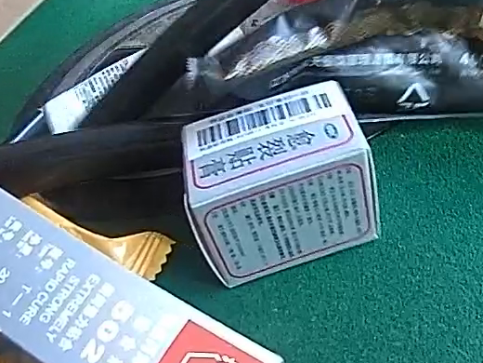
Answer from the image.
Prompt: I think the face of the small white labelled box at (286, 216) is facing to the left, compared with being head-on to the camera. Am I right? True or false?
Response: False.

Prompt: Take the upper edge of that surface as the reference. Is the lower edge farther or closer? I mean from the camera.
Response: Farther.

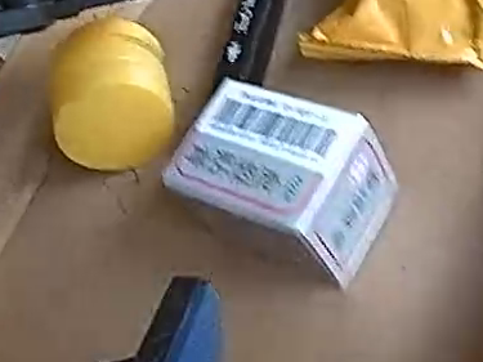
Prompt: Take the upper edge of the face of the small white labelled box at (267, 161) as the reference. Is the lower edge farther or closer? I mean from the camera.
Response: Closer.

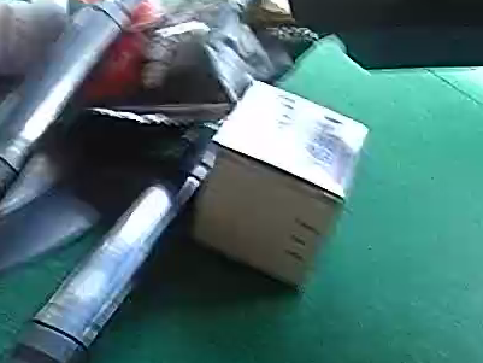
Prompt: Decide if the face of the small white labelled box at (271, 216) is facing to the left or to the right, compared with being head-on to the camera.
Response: Left.

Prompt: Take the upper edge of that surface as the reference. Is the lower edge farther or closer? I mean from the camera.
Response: Farther.

